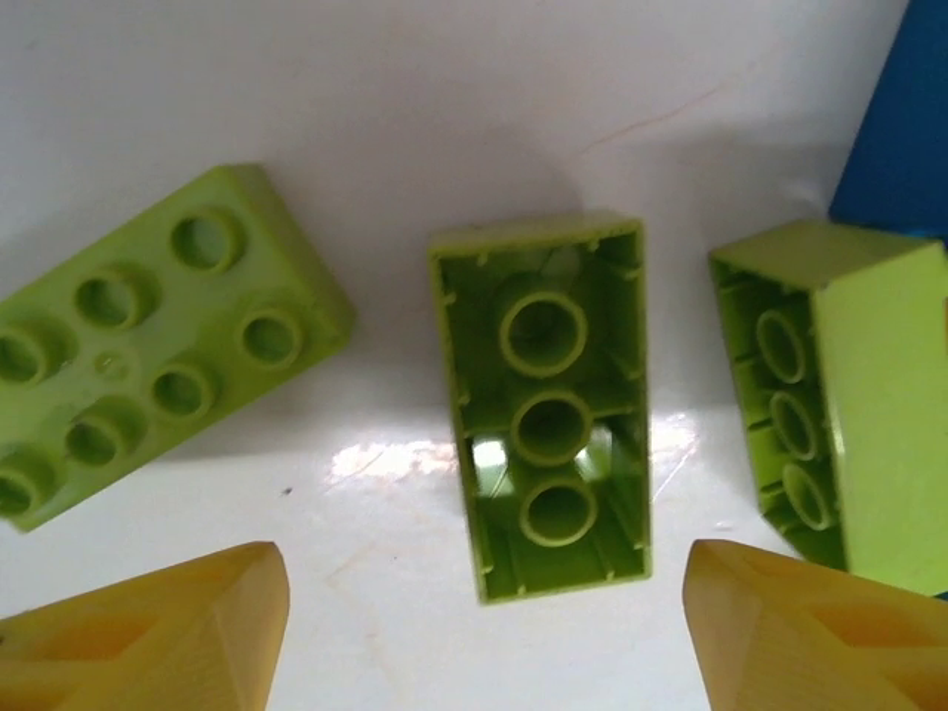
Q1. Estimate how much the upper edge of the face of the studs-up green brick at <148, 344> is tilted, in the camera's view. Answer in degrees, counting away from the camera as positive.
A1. -19

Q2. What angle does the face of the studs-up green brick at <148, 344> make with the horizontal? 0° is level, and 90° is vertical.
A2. 1 degree

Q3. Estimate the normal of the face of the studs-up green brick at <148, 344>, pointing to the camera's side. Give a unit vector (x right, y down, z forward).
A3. (0.11, 0.32, -0.94)

